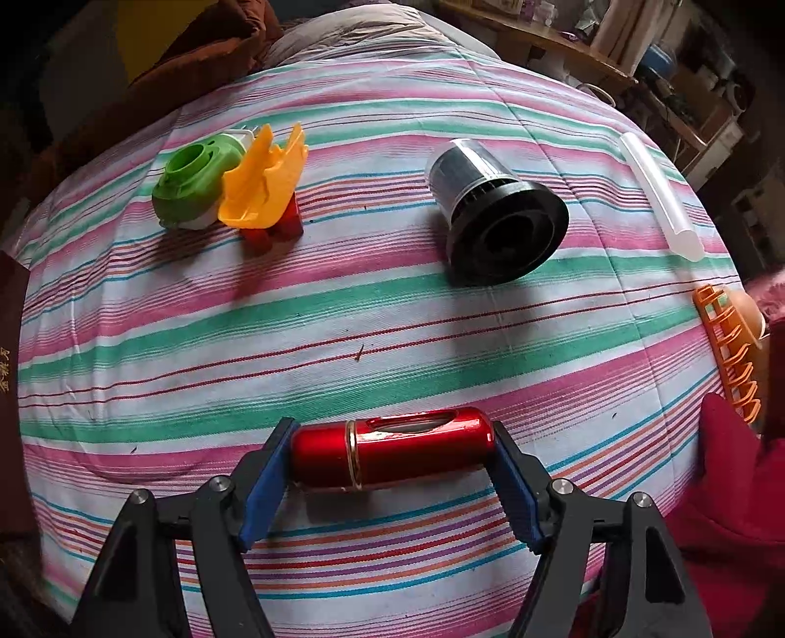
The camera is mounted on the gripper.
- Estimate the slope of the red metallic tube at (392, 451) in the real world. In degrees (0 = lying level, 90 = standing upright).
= 1°
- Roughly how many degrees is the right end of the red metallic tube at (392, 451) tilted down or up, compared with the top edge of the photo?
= up by 8°
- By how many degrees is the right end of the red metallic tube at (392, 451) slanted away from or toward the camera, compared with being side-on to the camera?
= away by 4°
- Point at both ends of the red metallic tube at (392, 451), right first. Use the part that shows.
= (493, 432) and (289, 462)
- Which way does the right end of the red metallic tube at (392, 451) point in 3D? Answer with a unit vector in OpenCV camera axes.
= [0.99, -0.11, 0.12]
